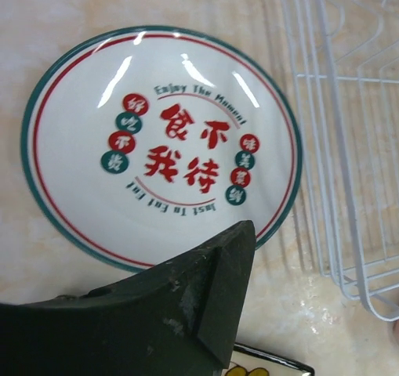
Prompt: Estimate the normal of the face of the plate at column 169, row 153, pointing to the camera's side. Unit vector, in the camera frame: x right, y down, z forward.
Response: x=0.12, y=-0.10, z=-0.99

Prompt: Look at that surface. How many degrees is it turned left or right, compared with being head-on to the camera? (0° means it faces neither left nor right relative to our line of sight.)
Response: 3° right.

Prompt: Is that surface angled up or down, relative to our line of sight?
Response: Up.

